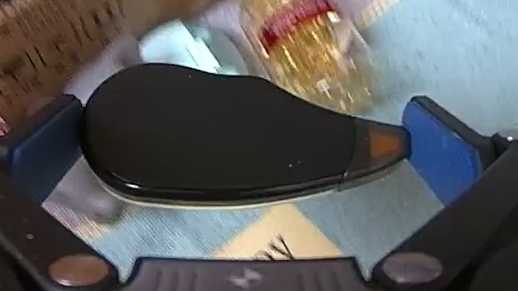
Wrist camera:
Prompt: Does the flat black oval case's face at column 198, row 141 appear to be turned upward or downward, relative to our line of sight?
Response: up

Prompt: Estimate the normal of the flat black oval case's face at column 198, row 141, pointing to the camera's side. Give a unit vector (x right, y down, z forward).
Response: [0.02, -0.45, -0.89]

